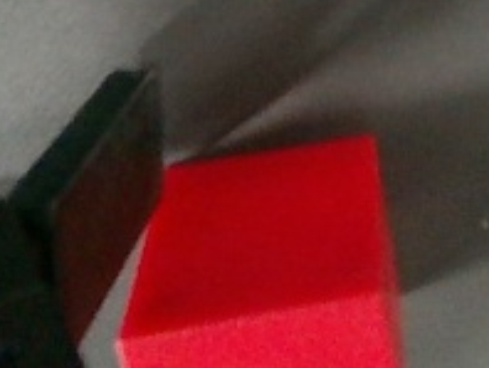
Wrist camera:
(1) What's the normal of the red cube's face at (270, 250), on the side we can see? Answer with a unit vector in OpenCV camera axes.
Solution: x=-0.20, y=-0.82, z=-0.53
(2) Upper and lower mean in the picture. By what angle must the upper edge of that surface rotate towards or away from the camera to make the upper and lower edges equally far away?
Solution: turn it 54° towards the camera
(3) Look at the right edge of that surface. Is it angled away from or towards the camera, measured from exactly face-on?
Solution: towards the camera
